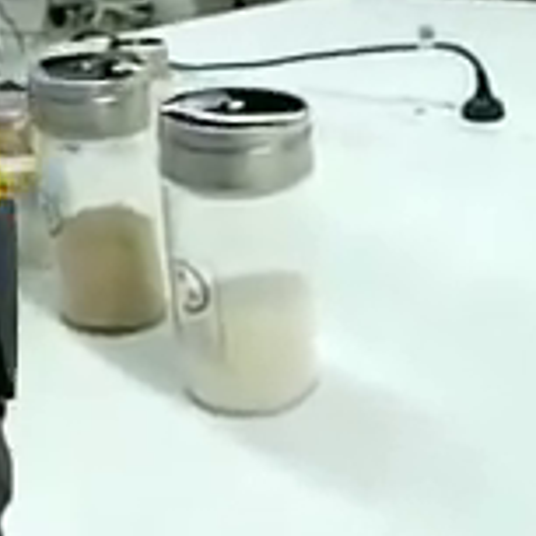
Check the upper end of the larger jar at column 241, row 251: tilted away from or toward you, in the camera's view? Toward me.
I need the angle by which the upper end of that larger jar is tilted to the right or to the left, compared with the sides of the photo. To the left by 2°.
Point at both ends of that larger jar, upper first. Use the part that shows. column 237, row 89 and column 249, row 412
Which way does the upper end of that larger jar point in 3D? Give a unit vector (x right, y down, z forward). x=-0.01, y=-0.87, z=-0.50
